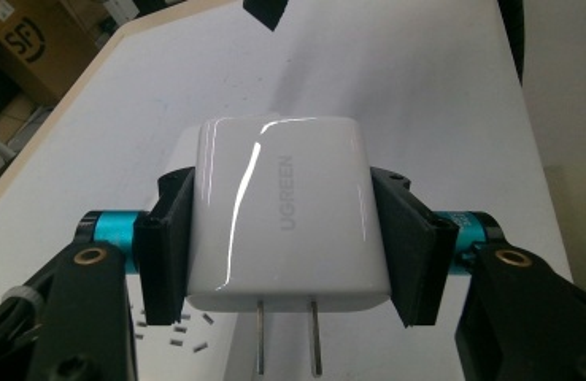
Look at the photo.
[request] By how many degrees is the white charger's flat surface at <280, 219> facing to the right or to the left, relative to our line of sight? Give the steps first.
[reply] Normal (right, down, forward): [0.10, -0.44, -0.89]
Result: 4° to the right
